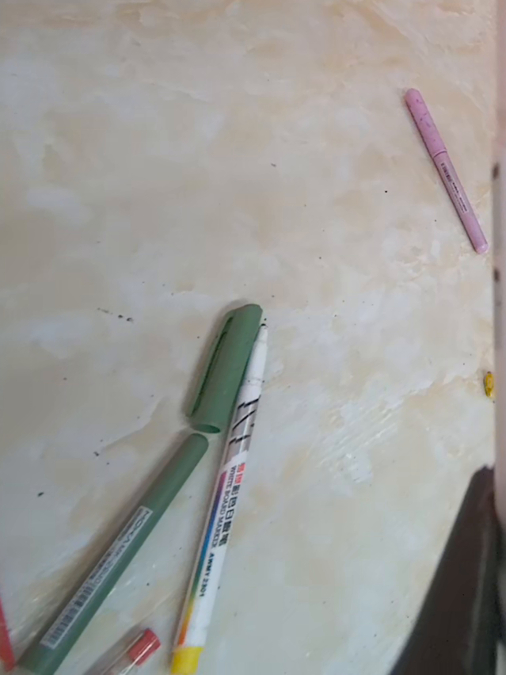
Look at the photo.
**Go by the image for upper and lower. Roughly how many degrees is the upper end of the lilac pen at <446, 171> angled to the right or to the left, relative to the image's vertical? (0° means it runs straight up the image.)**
To the left by 25°.

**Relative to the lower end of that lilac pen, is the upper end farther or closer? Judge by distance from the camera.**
Farther.

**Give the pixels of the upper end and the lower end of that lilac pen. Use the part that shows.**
<408, 88> and <483, 252>

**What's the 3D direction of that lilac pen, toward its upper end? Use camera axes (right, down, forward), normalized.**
[-0.36, -0.91, 0.19]

